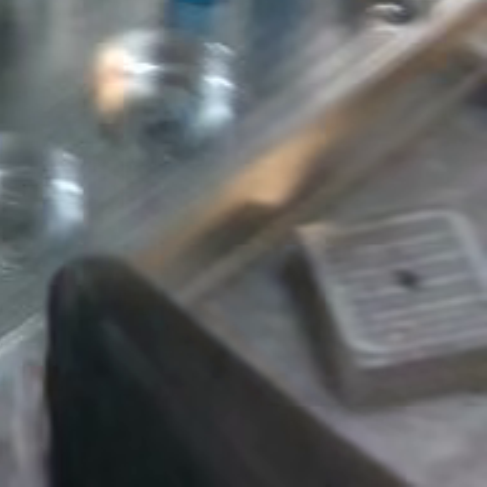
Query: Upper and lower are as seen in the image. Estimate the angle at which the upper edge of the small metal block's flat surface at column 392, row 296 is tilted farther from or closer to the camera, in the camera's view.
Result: Farther by 27 degrees
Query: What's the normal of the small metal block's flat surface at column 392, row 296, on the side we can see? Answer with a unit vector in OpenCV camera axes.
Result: [0.02, -0.47, -0.88]
